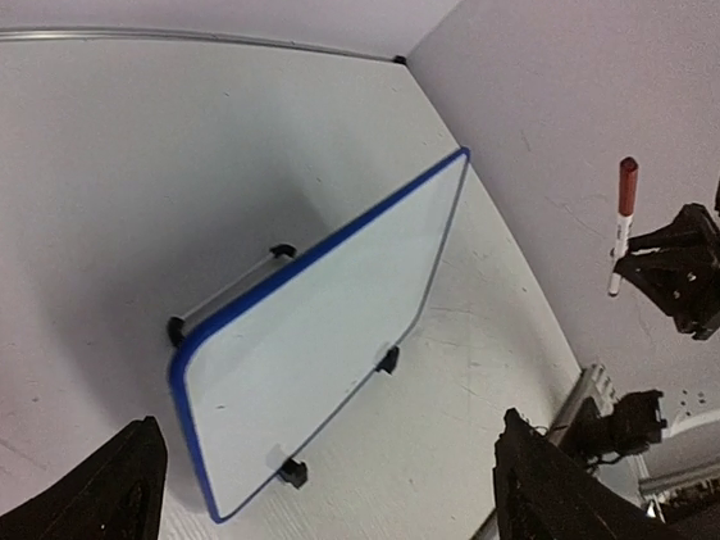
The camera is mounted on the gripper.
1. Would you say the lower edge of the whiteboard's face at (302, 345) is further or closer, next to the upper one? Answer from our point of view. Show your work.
Normal (right, down, forward): x=0.82, y=0.46, z=-0.33
Result: further
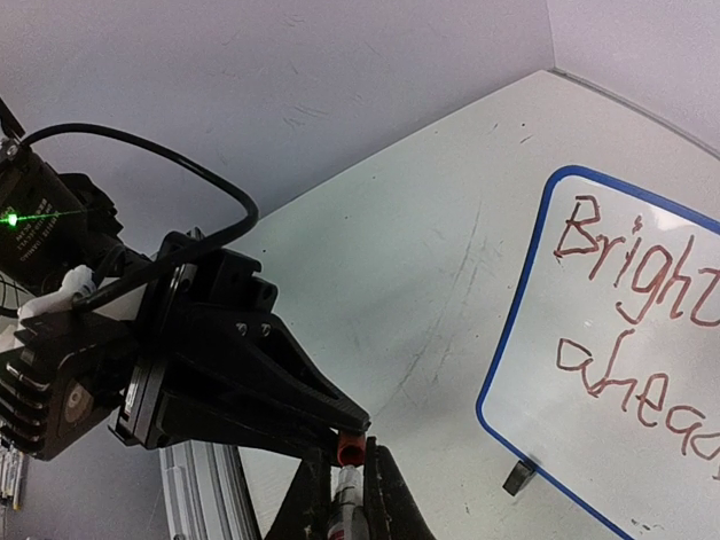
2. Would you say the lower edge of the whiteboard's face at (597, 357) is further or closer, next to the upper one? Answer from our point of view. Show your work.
Normal (right, down, forward): x=-0.79, y=0.23, z=-0.57
Result: further
